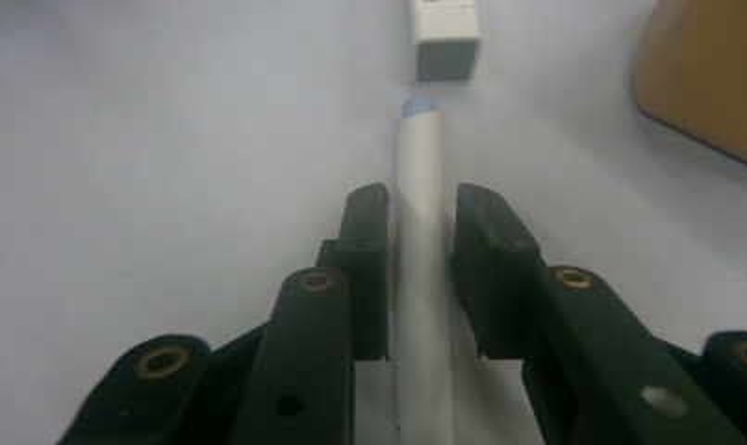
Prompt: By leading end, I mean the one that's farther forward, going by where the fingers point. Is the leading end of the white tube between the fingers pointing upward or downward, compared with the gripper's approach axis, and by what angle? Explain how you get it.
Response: Ends: upper column 416, row 97; lower column 425, row 444
Axis, lower to upper (right, down, forward): x=0.02, y=-0.92, z=0.39
Fingers: x=0.04, y=-0.31, z=0.95
Result: Upward by 49°

